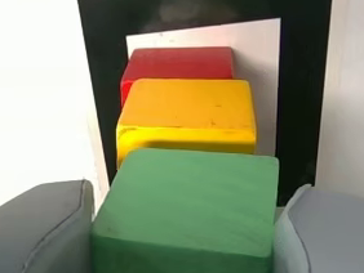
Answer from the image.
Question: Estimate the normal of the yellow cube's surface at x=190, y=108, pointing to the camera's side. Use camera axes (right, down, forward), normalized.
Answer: x=0.01, y=-0.88, z=-0.48

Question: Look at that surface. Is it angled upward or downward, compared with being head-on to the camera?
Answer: upward

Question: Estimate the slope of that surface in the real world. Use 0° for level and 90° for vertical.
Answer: 87 degrees

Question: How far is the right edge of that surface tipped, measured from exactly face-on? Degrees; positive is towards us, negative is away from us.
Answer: -1

